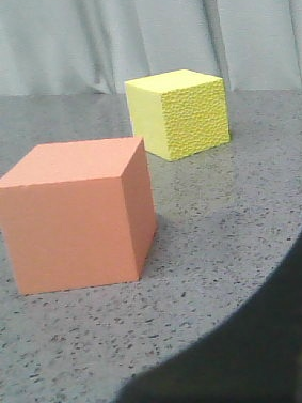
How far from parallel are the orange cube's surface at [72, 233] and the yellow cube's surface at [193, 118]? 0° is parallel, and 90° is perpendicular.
36°
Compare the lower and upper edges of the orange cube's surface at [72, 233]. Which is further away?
lower
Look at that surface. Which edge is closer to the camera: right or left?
right
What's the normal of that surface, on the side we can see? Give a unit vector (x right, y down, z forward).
[-0.14, 0.44, -0.89]
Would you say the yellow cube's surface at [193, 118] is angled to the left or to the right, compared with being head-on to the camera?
right
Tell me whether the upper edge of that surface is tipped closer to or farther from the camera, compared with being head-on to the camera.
closer
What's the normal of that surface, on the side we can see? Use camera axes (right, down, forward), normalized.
[0.46, 0.31, -0.83]
